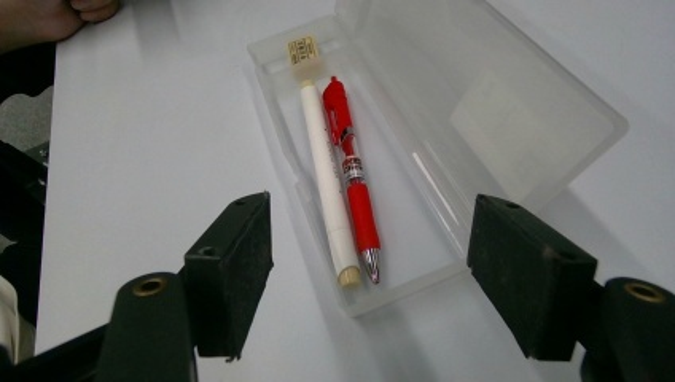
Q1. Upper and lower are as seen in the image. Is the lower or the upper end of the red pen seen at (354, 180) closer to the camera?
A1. lower

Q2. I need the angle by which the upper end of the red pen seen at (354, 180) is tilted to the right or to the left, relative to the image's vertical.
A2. left by 13 degrees

